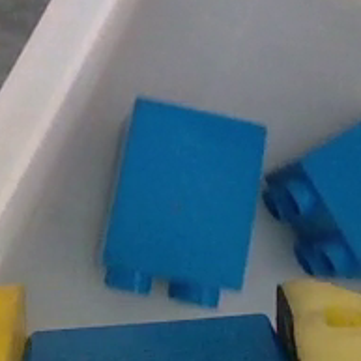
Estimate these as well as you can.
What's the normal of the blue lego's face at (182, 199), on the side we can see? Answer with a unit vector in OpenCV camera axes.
x=0.17, y=-0.10, z=-0.98
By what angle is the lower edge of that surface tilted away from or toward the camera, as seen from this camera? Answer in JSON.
{"direction": "toward", "degrees": 4}
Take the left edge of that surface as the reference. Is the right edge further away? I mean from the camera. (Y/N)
Y
